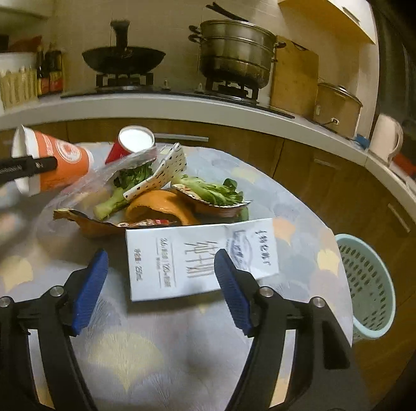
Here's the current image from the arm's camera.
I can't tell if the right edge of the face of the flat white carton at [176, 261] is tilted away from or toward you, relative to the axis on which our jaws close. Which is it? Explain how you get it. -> Normal (right, down, forward): (0.39, -0.28, -0.88)
Line between the fingertips: (0.97, 0.00, 0.23)
Result: Away
